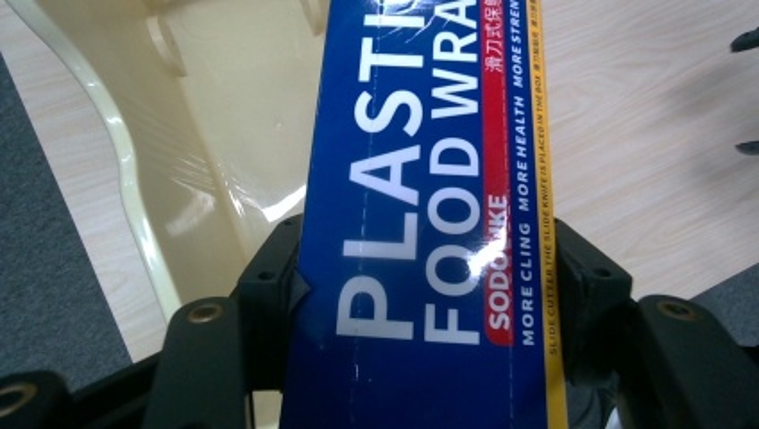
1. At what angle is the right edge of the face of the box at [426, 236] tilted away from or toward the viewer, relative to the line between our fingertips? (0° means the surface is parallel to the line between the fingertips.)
2 deg toward.
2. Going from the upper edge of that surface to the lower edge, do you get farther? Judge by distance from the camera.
No.
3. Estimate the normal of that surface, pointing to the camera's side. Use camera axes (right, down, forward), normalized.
[-0.03, -0.27, -0.96]
